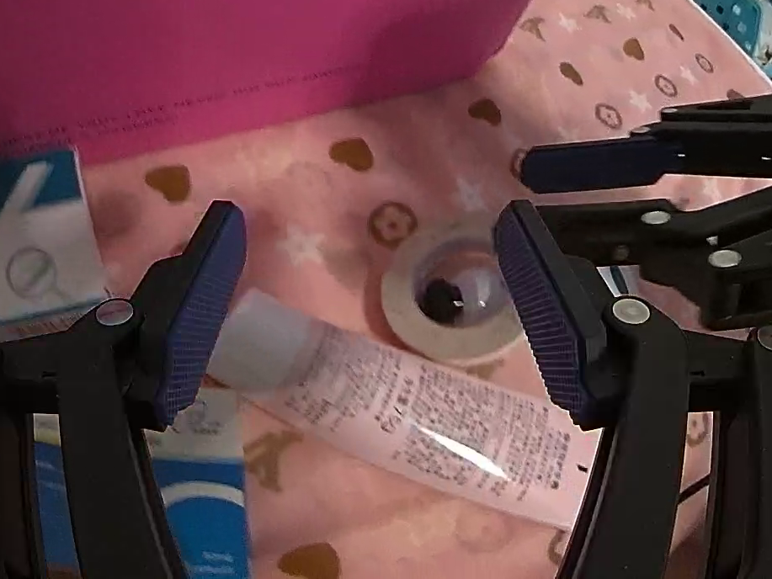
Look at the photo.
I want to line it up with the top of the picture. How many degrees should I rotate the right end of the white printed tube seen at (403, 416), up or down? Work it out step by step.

Ends: right (595, 474); left (221, 329)
Result: turn it up by 21 deg

